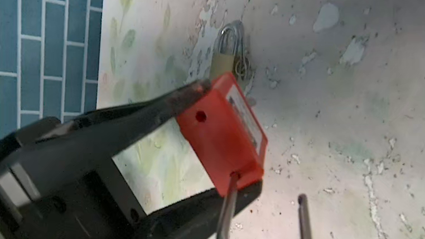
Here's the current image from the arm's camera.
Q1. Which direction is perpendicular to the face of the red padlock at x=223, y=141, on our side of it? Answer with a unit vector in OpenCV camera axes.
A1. [-0.12, 0.22, -0.97]

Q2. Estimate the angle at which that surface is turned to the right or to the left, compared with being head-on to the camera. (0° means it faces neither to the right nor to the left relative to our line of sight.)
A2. To the left by 6 degrees

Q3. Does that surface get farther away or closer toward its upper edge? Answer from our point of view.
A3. Closer

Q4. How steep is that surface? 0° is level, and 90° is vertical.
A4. 49 degrees

